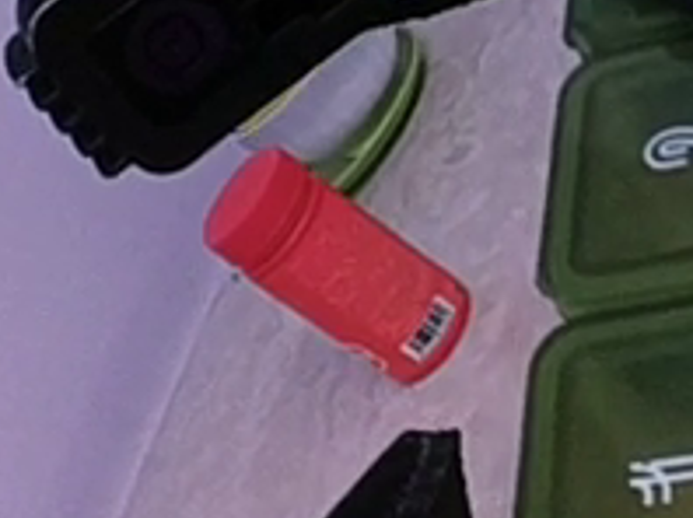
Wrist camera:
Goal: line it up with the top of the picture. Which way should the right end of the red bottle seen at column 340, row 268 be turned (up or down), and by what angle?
Turn it up by 37 deg
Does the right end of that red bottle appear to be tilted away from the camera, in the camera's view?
Yes
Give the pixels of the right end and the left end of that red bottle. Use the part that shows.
column 452, row 349 and column 230, row 183
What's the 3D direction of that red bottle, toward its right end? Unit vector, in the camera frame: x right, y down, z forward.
x=0.75, y=0.56, z=0.35
